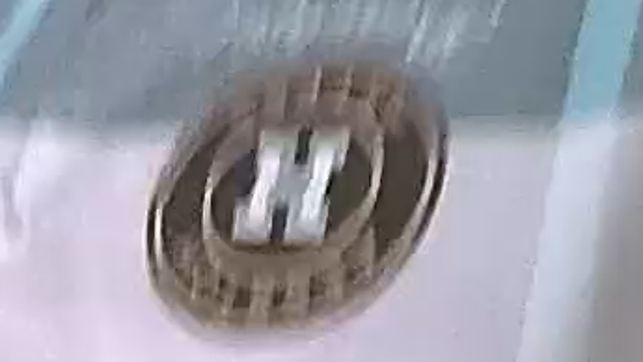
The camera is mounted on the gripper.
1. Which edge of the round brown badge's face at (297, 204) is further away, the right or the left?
Left.
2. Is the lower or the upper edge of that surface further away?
Upper.
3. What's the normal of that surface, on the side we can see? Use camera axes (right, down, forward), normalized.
[-0.36, -0.62, -0.70]
